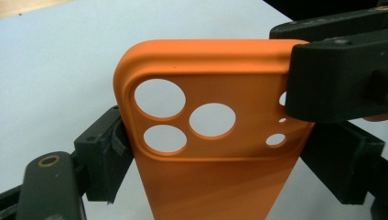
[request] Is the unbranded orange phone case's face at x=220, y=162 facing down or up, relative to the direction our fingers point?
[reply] down
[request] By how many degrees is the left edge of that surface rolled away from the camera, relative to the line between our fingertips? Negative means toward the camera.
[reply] 1
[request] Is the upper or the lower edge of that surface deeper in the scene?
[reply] lower
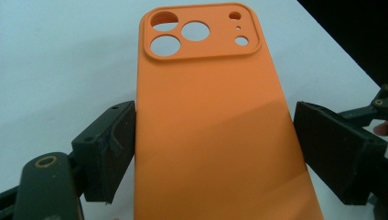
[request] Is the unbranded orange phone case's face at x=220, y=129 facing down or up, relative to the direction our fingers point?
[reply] up
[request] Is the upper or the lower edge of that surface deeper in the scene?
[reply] upper
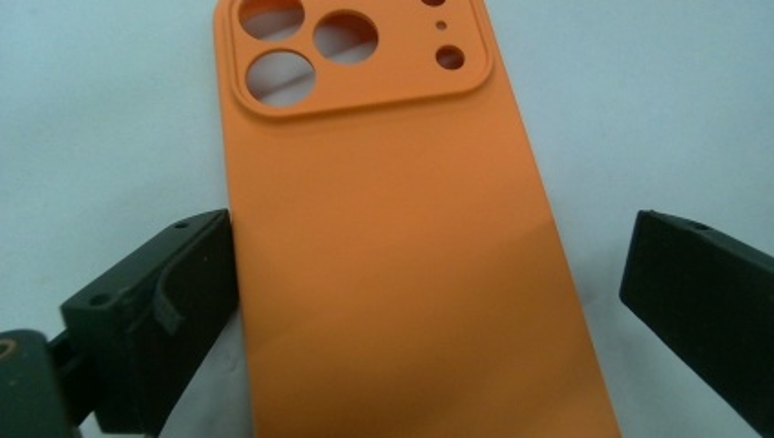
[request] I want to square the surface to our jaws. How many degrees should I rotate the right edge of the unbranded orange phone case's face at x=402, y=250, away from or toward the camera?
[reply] turn it 3° toward the camera
